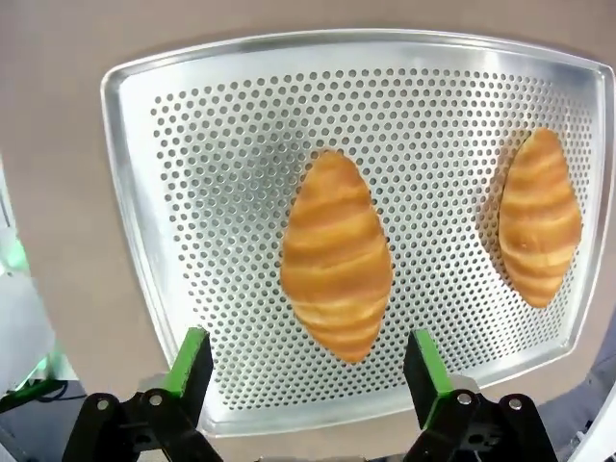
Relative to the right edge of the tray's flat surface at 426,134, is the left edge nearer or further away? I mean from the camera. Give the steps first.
Normal (right, down, forward): [0.10, 0.32, -0.94]
Result: nearer
